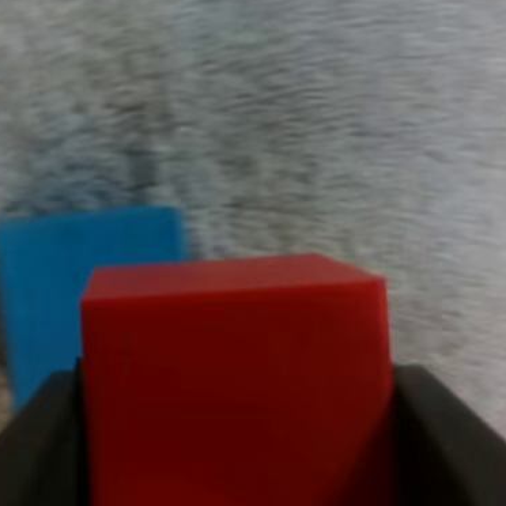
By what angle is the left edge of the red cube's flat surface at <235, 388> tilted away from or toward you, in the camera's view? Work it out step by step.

Normal (right, down, forward): [0.14, 0.09, -0.99]
Result: Toward by 7 degrees

